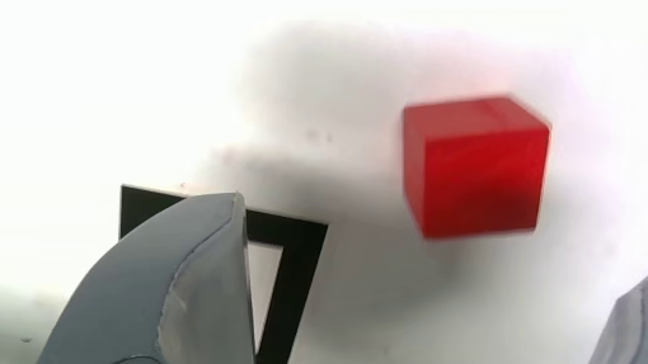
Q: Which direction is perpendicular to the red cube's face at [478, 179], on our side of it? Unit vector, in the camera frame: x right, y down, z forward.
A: x=0.06, y=0.41, z=-0.91
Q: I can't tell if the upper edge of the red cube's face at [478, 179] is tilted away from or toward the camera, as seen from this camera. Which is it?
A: Toward
